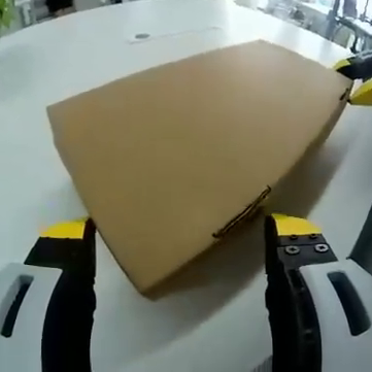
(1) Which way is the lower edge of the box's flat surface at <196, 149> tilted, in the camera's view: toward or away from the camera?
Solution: Toward.
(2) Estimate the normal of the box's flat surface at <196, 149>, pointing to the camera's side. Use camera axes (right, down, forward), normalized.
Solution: x=0.02, y=-0.57, z=-0.82
